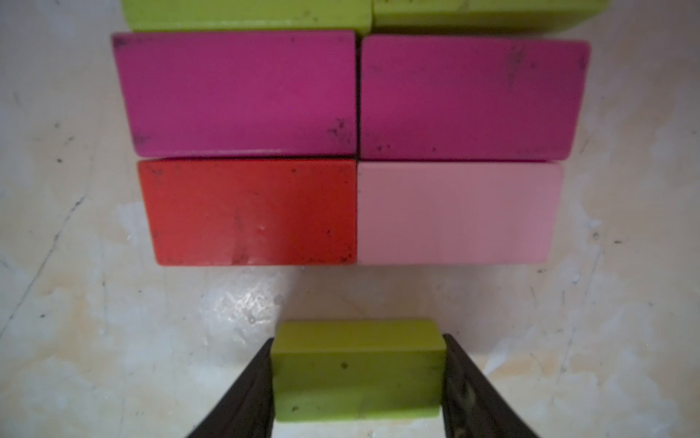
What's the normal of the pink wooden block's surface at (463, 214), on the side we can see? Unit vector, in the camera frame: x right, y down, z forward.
(0.03, 0.26, -0.96)
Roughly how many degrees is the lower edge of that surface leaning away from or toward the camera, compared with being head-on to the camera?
Away from the camera by 16°
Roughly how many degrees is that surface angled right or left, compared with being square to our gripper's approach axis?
Right by 2°
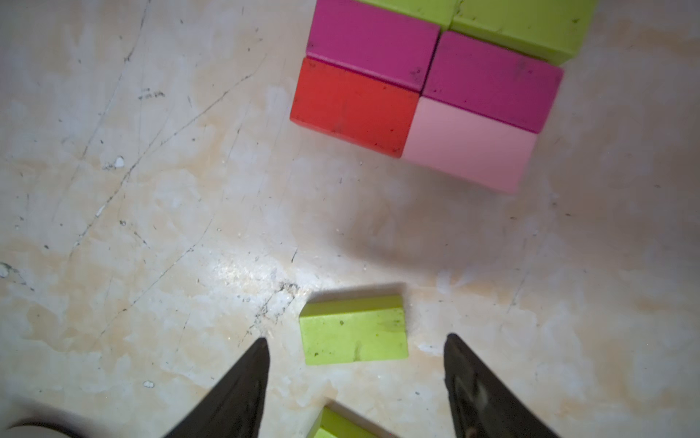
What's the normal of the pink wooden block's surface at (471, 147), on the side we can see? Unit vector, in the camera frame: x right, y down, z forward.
(-0.08, 0.14, -0.99)
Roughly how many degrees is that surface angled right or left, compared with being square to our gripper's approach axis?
Left by 4°
